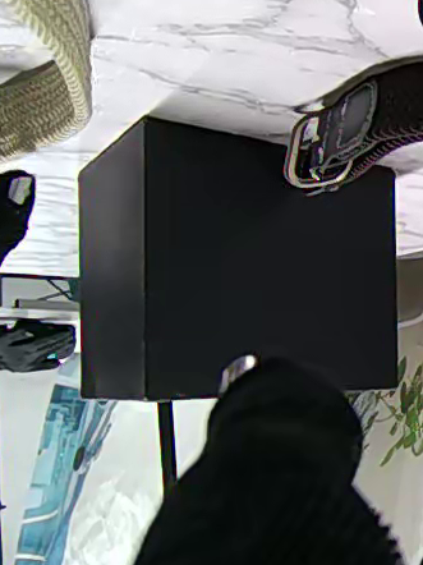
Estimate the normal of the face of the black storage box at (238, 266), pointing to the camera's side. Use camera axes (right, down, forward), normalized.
[0.33, -0.06, -0.94]
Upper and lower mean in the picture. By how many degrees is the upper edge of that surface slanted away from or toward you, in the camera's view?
5 degrees away from me
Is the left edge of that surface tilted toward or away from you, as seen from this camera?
toward me
